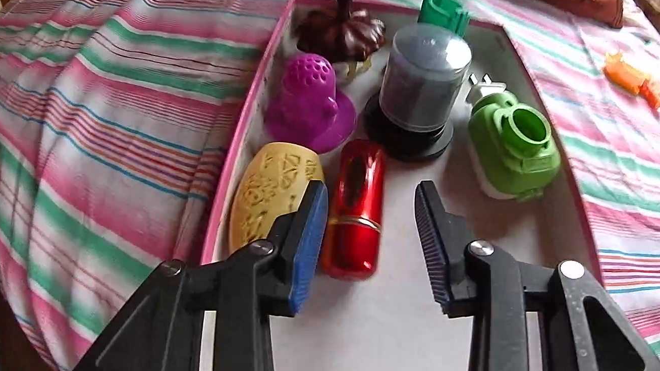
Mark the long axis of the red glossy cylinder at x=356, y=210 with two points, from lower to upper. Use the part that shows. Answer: x=346, y=279 and x=366, y=139
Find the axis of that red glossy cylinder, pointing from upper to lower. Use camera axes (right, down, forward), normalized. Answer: (-0.18, 0.87, -0.46)
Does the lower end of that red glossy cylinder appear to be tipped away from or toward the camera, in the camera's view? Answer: Toward the camera.
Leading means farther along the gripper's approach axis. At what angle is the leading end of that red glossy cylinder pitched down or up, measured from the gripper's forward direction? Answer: 31° up.
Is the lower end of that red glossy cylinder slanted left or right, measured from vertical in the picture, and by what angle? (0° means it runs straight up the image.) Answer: 8° left.
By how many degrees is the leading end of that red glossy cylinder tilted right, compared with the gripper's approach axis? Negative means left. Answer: 8
